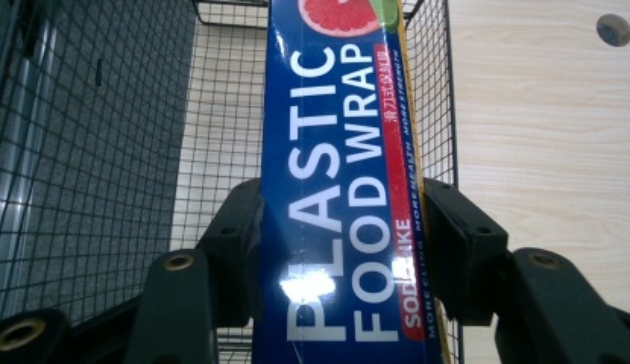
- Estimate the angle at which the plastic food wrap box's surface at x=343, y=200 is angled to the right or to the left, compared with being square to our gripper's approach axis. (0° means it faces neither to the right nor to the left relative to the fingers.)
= 6° to the left
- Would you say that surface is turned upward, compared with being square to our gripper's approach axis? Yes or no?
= Yes
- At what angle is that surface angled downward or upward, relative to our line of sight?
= 16° upward
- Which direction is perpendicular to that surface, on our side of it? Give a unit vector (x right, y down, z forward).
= (-0.07, -0.33, -0.94)
